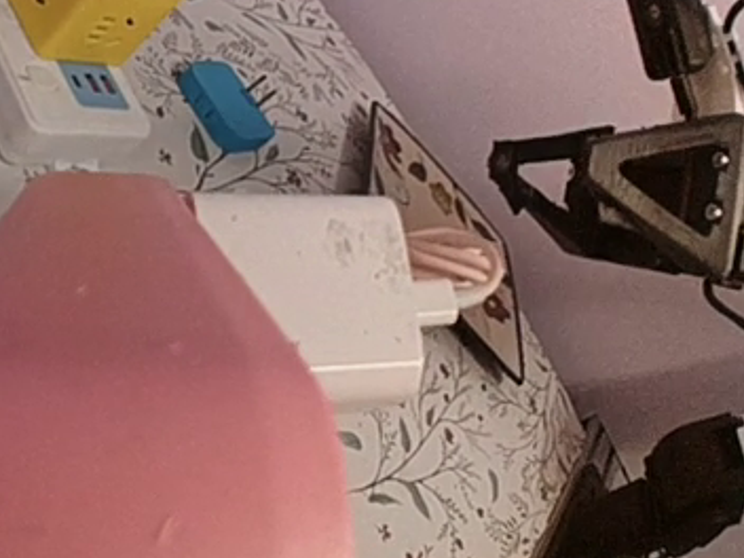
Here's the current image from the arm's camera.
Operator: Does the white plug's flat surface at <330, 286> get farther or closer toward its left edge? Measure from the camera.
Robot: closer
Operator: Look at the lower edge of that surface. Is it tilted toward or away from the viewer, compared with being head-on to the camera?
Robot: toward the viewer
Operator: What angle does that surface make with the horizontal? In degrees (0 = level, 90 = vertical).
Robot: 35°
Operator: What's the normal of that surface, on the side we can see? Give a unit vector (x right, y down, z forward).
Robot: [0.36, -0.35, -0.86]
